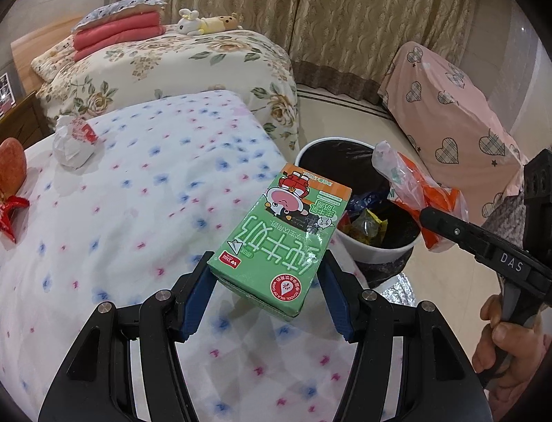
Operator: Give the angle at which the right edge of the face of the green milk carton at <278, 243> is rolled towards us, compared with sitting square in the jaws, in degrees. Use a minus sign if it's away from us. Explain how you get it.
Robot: Normal (right, down, forward): [0.07, -0.60, -0.80]
Line between the fingertips: [1.00, 0.00, 0.06]
Result: -1
